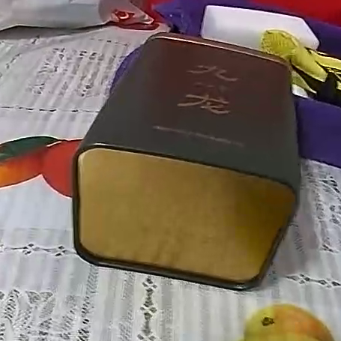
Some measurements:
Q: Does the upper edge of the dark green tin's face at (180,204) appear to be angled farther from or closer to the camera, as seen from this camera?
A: Closer.
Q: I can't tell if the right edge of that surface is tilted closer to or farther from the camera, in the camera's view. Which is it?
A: Closer.
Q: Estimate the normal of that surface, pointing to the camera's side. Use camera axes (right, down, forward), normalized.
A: x=-0.15, y=0.58, z=-0.80
